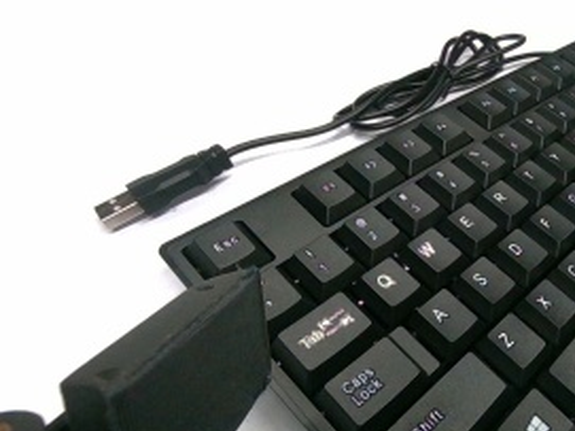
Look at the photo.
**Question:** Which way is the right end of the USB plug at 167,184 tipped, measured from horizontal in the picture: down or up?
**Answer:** up

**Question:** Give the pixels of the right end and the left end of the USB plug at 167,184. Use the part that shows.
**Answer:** 226,152 and 102,220

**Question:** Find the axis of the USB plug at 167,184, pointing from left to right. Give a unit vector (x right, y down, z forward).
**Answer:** [0.80, -0.56, 0.24]

